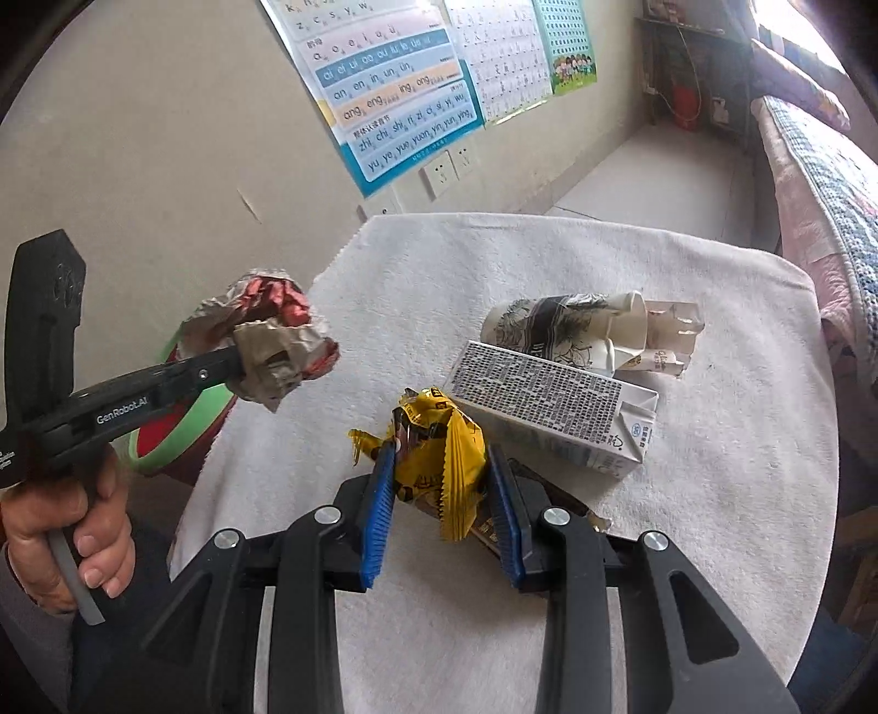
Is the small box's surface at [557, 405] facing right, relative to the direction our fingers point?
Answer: Nope.
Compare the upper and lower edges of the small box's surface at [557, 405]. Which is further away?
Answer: The upper edge.
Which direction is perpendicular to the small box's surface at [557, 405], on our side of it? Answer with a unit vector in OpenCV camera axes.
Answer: (-0.34, -0.46, -0.82)
